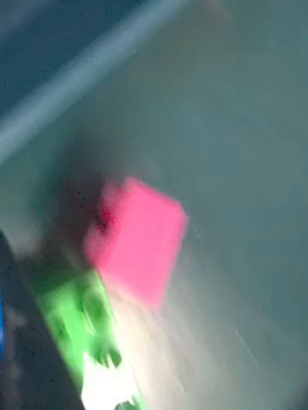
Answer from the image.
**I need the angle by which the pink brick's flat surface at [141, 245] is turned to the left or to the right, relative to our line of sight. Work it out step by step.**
Normal (right, down, forward): [0.22, -0.04, -0.97]
Result: to the right by 12 deg

